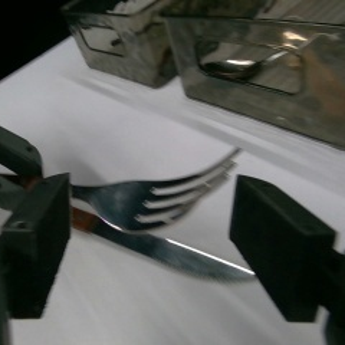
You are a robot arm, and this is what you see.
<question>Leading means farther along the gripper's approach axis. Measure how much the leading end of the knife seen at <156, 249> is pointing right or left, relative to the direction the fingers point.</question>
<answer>54 deg left</answer>
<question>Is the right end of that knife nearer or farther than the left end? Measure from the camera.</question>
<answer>nearer</answer>
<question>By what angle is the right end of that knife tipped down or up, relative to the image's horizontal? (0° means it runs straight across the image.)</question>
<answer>19 deg down</answer>
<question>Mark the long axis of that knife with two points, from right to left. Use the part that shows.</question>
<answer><253, 282> and <68, 218></answer>
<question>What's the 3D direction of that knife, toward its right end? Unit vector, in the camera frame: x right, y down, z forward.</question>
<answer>(0.89, 0.17, -0.43)</answer>
